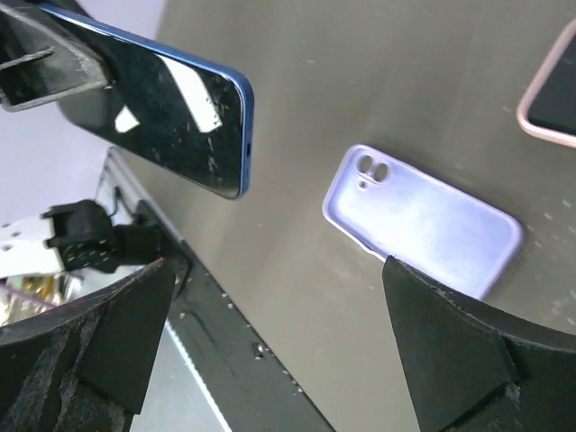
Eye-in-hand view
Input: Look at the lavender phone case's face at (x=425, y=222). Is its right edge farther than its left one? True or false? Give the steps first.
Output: Normal (right, down, forward): [-0.68, -0.07, -0.73]
Result: false
